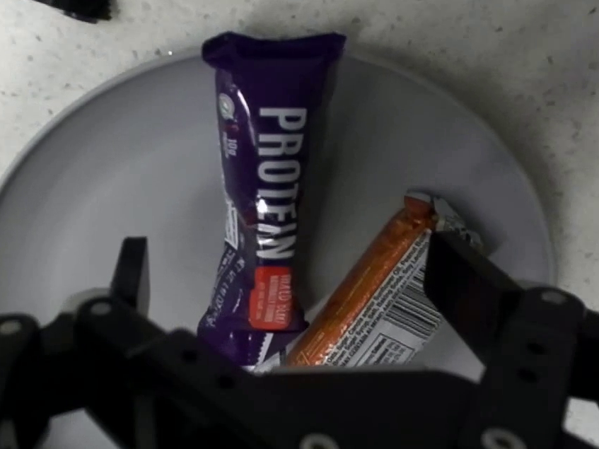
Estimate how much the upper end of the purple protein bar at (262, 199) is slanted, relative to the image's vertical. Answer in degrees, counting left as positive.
-3
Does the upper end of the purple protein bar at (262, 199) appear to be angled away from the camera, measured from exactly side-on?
no
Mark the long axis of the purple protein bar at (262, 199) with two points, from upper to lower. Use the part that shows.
(271, 31) and (252, 366)
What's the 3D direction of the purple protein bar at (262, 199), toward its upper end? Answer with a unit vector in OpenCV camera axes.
[0.08, -0.91, -0.40]
